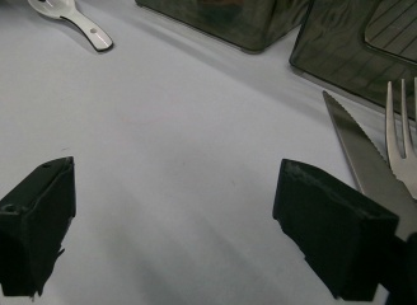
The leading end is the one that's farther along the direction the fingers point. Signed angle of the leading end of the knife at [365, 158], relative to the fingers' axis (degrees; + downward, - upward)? -33
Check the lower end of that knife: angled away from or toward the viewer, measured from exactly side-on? Toward.
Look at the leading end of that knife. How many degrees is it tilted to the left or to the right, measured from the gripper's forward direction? Right by 1 degree.
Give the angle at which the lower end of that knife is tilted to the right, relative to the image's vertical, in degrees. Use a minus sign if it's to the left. 33
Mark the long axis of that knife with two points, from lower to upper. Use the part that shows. [416, 237] and [323, 91]
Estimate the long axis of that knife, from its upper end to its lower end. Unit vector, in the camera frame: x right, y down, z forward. [0.13, 0.77, -0.62]
